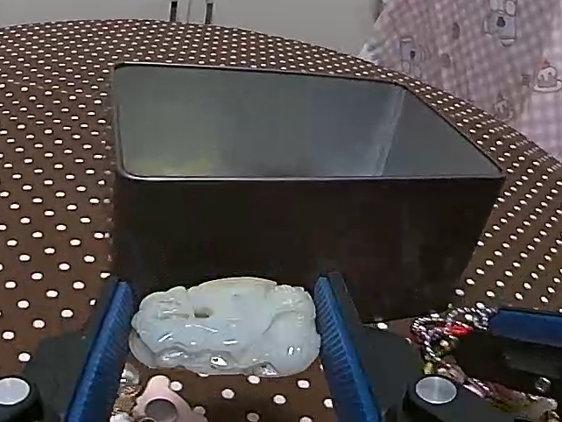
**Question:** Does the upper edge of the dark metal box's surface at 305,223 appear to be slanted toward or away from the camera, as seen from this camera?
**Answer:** toward the camera

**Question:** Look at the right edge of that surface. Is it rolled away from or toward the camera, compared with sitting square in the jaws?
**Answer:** away from the camera

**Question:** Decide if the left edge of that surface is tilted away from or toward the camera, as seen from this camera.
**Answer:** toward the camera

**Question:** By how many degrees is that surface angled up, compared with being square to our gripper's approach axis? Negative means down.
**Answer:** -15

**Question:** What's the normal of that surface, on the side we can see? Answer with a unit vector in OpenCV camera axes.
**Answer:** [0.30, 0.57, -0.76]

